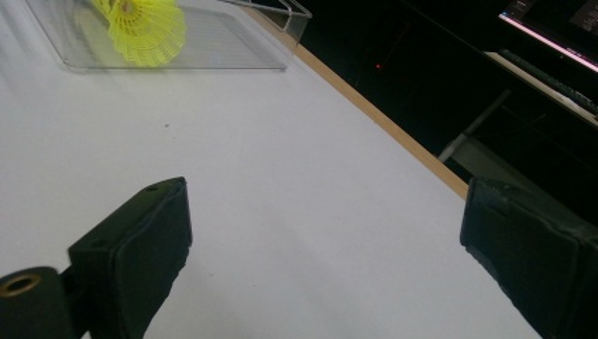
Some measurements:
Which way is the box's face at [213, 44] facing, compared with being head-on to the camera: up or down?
down
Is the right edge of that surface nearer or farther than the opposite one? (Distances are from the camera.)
farther
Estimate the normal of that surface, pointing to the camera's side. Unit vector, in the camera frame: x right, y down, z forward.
[0.58, 0.75, -0.32]
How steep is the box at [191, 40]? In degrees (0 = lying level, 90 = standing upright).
5 deg
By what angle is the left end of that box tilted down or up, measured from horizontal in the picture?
0 deg
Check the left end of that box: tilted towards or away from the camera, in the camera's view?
towards the camera
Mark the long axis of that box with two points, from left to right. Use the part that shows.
[40, 39] and [310, 40]
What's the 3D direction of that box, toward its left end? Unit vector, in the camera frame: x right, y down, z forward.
[-0.71, 0.27, -0.65]
